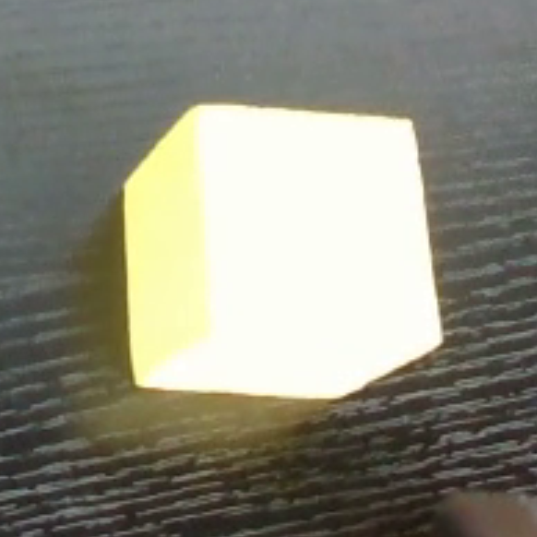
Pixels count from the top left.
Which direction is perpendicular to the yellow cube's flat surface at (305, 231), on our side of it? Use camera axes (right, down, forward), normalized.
x=0.36, y=-0.29, z=-0.88
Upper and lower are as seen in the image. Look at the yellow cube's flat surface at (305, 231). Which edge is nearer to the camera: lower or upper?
the lower edge
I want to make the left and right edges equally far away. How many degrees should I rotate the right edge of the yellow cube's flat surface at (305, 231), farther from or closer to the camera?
turn it closer to the camera by 24°
